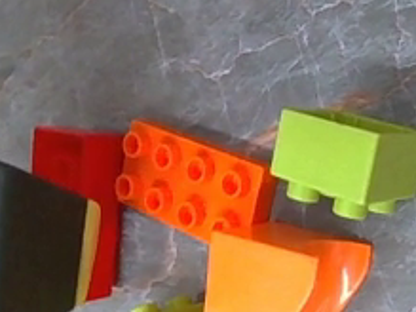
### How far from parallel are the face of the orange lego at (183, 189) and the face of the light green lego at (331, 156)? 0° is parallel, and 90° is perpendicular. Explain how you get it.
Normal (right, down, forward): (-0.66, 0.00, -0.75)
Other normal: (-0.67, 0.04, -0.75)
Result: 2°

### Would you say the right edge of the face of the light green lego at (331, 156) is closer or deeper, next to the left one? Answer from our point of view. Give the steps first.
Normal (right, down, forward): (-0.67, 0.04, -0.75)
Result: closer

